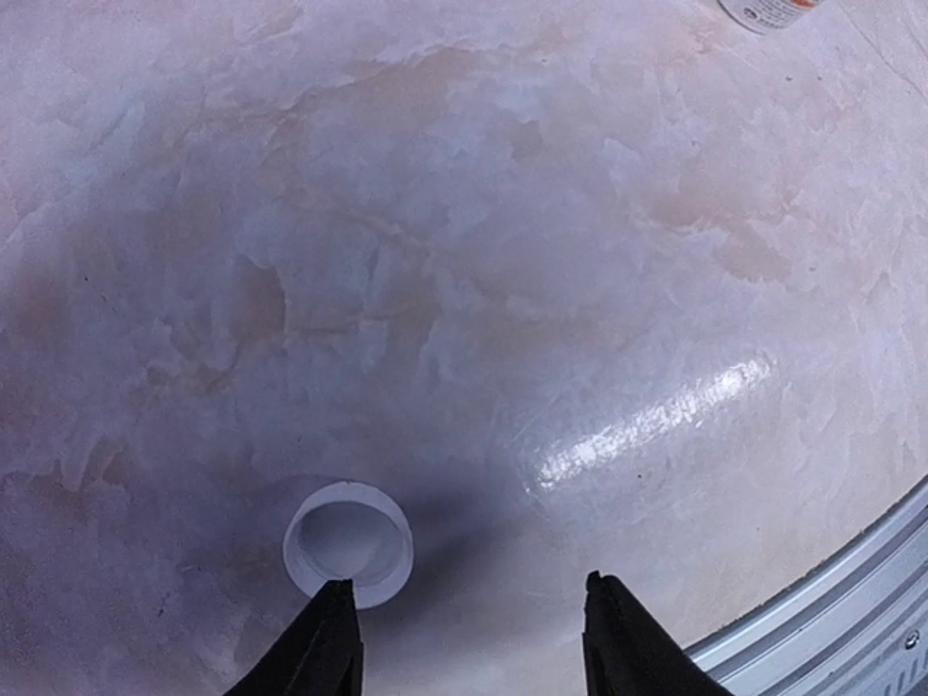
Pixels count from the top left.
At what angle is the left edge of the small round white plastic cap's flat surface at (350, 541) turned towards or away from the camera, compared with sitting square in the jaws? 7° towards the camera.
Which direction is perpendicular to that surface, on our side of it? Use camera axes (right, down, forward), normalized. (0.11, 0.04, -0.99)
